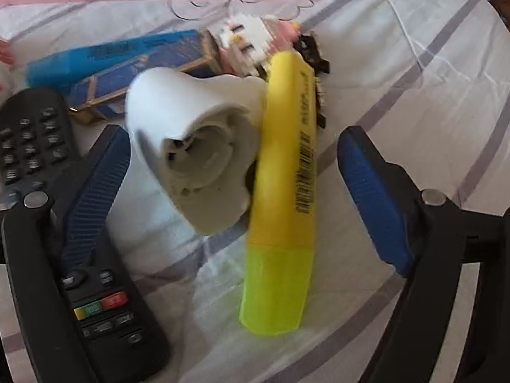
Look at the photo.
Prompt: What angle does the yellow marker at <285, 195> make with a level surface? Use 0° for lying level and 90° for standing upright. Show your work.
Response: Ends: upper <294, 51>; lower <268, 335>
Axis, lower to upper (right, down, forward): x=0.10, y=-0.99, z=0.06
Up: x=-0.02, y=-0.38, z=-0.92
Result: 19°

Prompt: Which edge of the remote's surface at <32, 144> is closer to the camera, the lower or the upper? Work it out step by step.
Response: Normal (right, down, forward): x=0.00, y=-0.40, z=-0.92
Result: the lower edge

